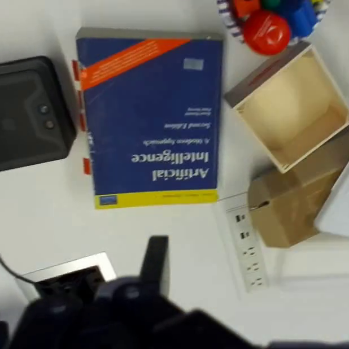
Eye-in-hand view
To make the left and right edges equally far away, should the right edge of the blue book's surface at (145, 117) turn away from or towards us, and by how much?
Turn it towards us by 3 degrees
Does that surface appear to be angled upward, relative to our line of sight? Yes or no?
No
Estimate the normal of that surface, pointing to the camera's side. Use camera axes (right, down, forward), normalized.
x=0.12, y=0.42, z=-0.90
